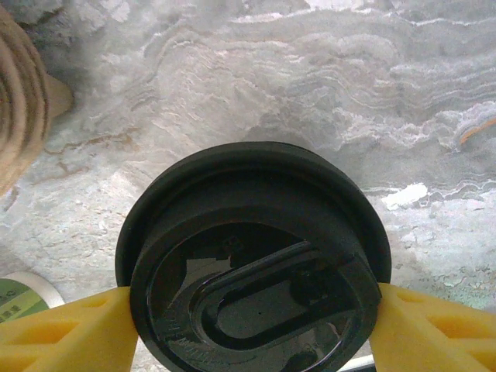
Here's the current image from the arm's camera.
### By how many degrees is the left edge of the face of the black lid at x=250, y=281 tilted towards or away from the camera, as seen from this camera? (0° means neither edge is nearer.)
Away by 7 degrees.

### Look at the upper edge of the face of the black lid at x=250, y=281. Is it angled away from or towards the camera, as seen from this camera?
Towards.

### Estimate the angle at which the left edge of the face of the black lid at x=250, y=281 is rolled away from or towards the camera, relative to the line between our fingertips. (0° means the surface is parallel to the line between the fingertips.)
Away by 6 degrees.

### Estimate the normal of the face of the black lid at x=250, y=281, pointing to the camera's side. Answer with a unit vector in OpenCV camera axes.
[-0.10, 0.32, -0.94]

